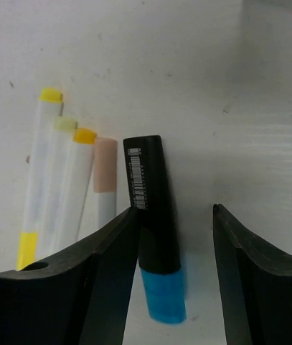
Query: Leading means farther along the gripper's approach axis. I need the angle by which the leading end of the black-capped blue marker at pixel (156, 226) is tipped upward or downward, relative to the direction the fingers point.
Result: 48 degrees upward
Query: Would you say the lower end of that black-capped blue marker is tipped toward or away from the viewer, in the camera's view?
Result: Away from the viewer
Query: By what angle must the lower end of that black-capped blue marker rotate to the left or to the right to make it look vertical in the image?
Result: Turn it 8 degrees to the left
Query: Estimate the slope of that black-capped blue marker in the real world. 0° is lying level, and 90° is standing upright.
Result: 2 degrees
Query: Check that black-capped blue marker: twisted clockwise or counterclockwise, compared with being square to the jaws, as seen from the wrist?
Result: Counterclockwise
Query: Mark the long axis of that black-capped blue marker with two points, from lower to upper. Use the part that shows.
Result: (171, 324) and (143, 136)
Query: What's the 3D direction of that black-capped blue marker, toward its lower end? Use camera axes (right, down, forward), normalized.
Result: [0.14, 0.98, 0.11]
